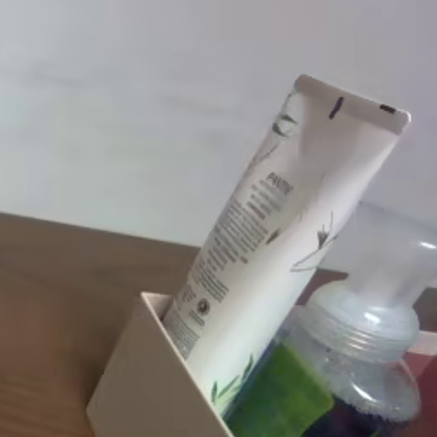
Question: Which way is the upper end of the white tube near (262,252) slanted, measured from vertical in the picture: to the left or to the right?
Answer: Right.

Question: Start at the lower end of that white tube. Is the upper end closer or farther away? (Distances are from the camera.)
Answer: Closer.

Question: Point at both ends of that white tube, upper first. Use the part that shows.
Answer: (355,85) and (183,394)

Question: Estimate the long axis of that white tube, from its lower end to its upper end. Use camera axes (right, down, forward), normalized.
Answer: x=0.38, y=-0.91, z=-0.16

